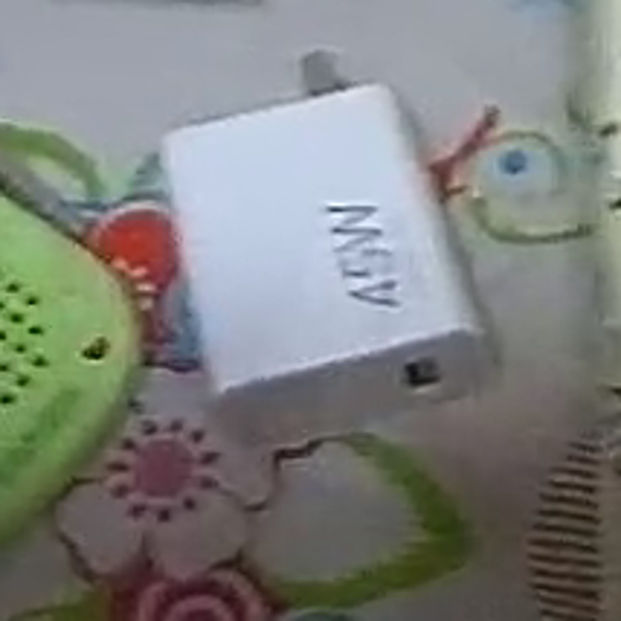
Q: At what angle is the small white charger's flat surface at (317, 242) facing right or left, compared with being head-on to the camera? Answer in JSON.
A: {"direction": "left", "degrees": 12}
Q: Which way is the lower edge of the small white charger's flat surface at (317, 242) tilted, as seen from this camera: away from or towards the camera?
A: Towards.
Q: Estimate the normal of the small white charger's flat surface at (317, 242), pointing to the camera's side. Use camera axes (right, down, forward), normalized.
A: (-0.19, -0.47, -0.86)
